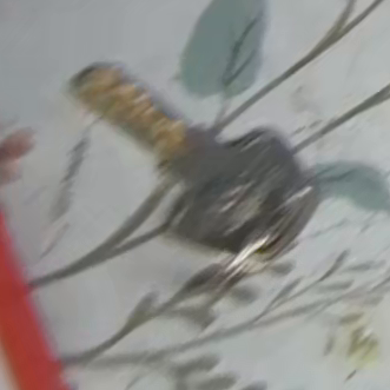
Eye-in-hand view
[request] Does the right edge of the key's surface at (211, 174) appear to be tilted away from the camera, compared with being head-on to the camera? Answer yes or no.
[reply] yes
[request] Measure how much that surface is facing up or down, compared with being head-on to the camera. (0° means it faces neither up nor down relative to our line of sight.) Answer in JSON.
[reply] {"direction": "up", "degrees": 3}
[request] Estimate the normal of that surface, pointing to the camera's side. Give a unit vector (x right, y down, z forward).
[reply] (0.34, -0.03, -0.94)
